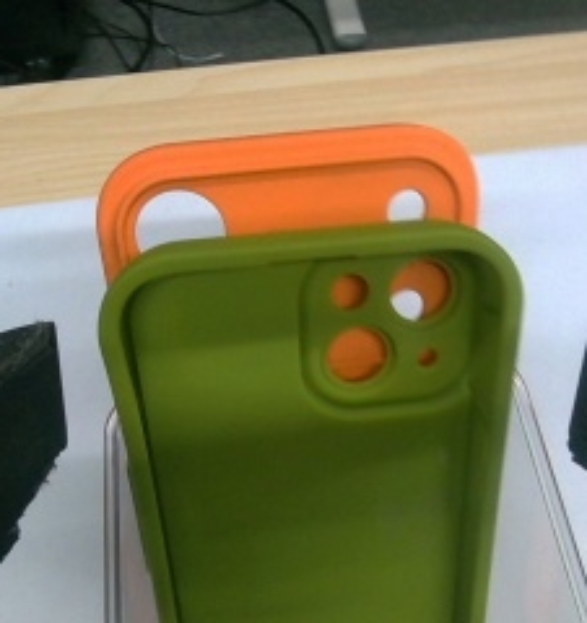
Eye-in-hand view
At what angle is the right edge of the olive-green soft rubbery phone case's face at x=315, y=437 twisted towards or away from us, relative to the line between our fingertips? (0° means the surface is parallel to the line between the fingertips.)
away from us by 4 degrees
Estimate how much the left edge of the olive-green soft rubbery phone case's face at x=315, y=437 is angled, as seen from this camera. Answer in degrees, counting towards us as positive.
9
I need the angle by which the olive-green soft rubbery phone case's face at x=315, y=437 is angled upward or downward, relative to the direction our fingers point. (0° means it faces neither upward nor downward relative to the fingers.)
downward by 1 degree
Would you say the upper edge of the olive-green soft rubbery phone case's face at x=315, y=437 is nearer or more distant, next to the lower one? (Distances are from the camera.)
nearer
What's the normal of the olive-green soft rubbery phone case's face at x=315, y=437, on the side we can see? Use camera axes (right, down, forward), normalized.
[0.10, 0.33, -0.94]
